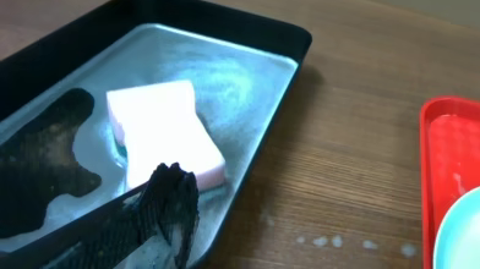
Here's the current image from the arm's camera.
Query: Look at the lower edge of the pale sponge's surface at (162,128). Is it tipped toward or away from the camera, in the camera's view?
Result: toward
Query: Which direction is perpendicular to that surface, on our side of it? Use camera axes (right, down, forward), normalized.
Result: x=0.02, y=-0.71, z=-0.70
